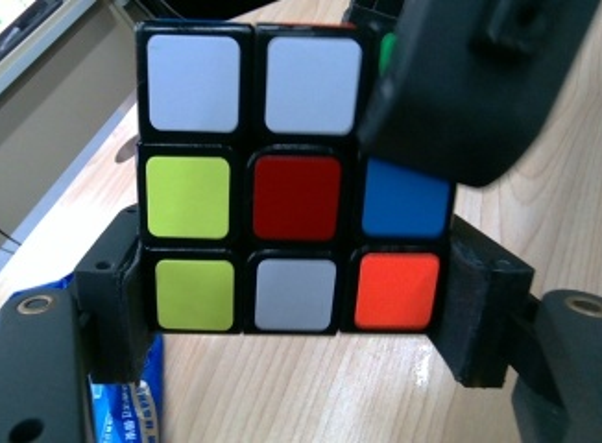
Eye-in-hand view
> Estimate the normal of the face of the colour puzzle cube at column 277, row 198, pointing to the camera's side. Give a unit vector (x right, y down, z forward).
[0.10, 0.28, -0.95]
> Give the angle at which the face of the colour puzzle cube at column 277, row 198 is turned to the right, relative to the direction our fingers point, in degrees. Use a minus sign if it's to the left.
-3
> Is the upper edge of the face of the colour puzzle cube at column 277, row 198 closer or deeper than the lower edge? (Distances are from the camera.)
Closer
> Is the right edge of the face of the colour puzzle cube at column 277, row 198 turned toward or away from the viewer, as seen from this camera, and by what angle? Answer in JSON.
{"direction": "away", "degrees": 3}
